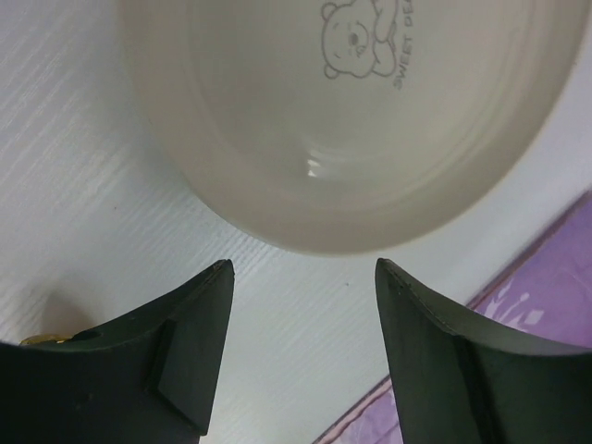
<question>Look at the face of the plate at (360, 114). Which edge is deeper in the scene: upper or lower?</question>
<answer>lower</answer>
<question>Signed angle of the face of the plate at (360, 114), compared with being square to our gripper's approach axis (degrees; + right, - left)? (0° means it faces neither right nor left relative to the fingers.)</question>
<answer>18</answer>
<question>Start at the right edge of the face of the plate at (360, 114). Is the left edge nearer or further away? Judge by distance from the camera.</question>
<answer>nearer</answer>
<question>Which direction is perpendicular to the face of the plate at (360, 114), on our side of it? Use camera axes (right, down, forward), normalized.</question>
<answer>x=0.26, y=0.42, z=-0.87</answer>
